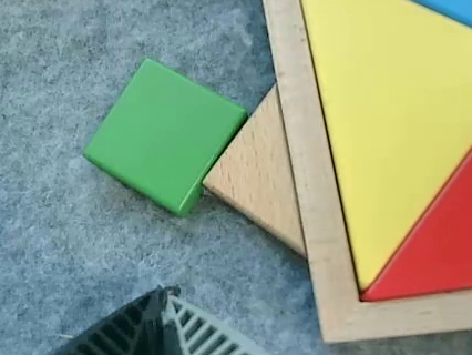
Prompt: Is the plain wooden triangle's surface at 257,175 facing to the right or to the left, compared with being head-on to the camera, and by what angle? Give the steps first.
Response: Normal (right, down, forward): x=-0.12, y=-0.24, z=-0.96
Result: 5° to the left

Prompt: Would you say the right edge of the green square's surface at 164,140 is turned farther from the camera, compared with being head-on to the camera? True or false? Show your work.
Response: Normal (right, down, forward): x=-0.11, y=-0.28, z=-0.96
Result: false

